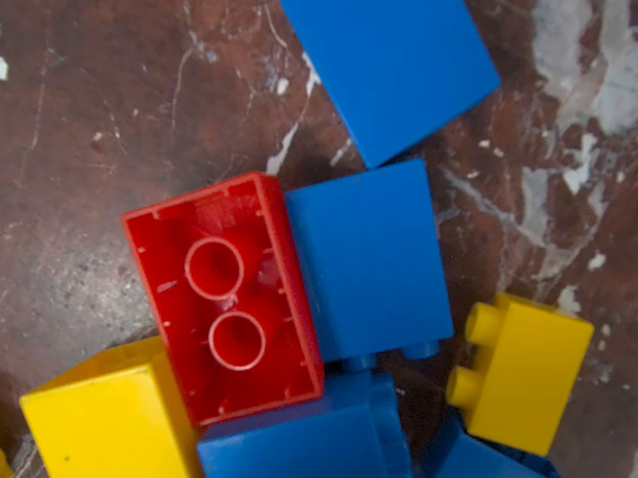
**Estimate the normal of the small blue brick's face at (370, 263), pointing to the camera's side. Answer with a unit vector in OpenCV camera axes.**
[-0.13, 0.10, -0.99]

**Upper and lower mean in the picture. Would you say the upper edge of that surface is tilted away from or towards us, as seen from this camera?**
towards

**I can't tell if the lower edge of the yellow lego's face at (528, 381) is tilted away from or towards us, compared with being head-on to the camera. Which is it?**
away

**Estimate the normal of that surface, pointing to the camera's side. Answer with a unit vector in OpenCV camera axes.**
[-0.15, 0.08, -0.99]

